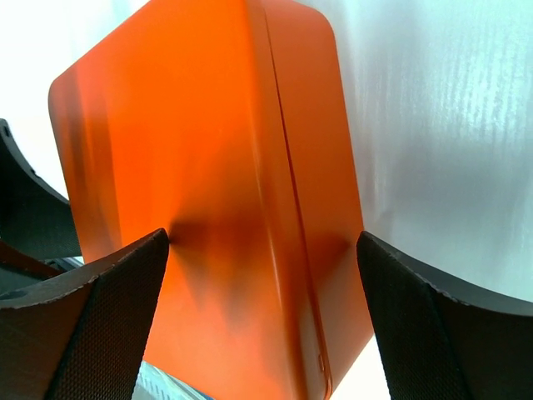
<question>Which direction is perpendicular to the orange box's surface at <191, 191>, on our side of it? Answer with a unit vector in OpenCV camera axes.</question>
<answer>x=-0.63, y=0.19, z=-0.75</answer>
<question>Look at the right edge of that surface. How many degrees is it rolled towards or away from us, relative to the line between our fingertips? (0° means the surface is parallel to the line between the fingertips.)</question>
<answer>towards us by 39°</answer>
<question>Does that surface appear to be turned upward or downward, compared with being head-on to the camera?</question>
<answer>downward</answer>
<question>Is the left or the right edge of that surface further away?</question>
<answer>the left edge</answer>
